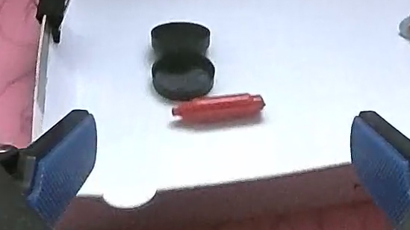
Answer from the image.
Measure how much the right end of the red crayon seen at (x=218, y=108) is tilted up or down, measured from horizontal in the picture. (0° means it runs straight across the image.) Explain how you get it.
Ends: right (x=264, y=104); left (x=172, y=112)
Result: up by 5°
